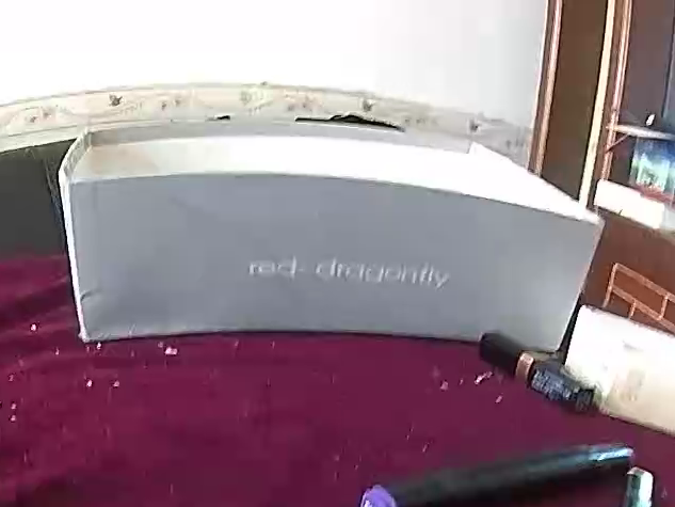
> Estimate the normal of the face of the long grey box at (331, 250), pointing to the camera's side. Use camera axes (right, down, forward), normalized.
x=0.23, y=0.37, z=-0.90
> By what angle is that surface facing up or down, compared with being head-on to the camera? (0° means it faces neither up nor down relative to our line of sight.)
down by 22 deg
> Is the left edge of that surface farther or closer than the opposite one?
closer
